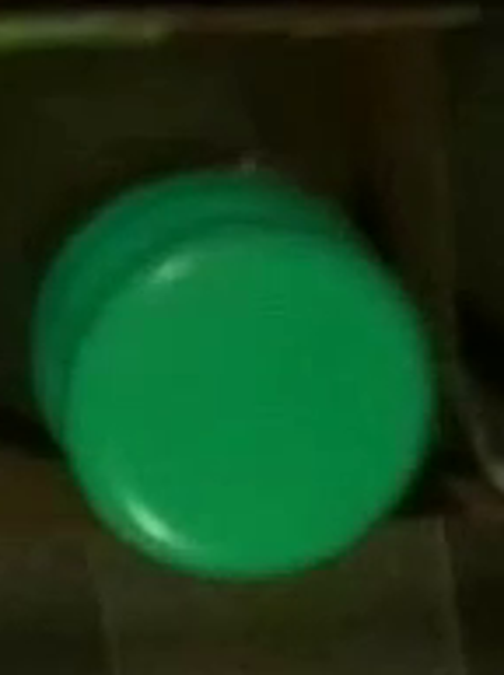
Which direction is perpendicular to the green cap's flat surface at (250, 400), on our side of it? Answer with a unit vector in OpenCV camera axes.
[0.18, 0.22, -0.96]
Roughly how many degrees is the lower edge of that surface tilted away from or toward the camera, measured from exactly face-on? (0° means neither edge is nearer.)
14 deg away from the camera
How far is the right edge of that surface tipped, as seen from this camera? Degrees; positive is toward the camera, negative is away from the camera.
-11
